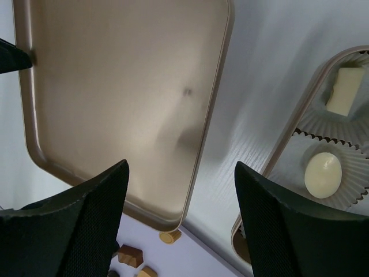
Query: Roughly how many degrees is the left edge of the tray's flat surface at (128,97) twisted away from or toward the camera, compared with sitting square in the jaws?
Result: away from the camera by 23°
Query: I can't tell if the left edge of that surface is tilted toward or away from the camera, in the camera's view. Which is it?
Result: away from the camera
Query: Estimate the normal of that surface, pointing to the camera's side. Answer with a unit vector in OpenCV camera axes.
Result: [-0.40, 0.25, -0.88]
